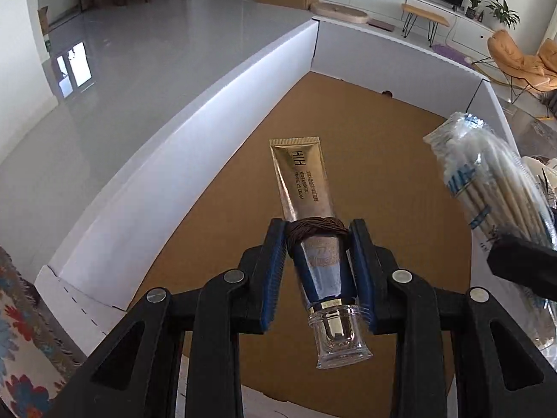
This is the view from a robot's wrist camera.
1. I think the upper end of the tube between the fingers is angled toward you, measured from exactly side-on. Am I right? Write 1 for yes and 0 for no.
0
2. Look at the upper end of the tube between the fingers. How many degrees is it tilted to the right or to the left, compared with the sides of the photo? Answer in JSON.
{"direction": "left", "degrees": 12}
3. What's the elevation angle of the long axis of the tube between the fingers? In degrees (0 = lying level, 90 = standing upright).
1°
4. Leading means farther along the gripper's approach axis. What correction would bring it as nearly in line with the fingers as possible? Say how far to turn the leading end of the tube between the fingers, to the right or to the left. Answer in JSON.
{"turn": "right", "degrees": 11}
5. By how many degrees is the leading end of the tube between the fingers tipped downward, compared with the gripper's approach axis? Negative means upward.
-32
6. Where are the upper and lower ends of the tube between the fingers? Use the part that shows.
[296, 134] and [343, 365]
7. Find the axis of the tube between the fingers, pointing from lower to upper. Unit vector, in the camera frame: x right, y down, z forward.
(-0.09, -0.84, 0.54)
